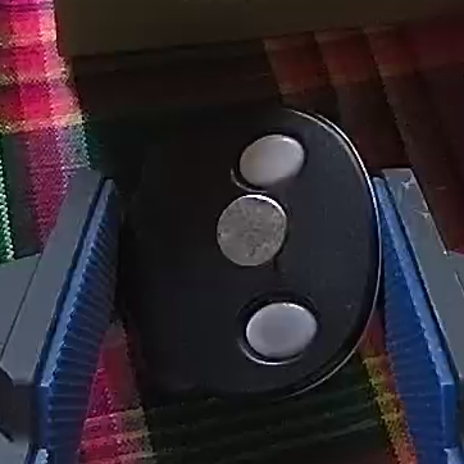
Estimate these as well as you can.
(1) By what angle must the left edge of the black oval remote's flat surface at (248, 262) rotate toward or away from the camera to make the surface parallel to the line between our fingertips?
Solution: Turn it toward the camera by 13°
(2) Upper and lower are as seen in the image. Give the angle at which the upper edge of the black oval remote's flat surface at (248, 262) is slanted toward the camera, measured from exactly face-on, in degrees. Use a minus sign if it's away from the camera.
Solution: -12
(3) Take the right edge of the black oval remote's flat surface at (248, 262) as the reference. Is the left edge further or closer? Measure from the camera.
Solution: Further
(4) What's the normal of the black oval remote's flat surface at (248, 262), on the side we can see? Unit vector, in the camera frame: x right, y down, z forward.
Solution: (-0.21, -0.24, -0.95)
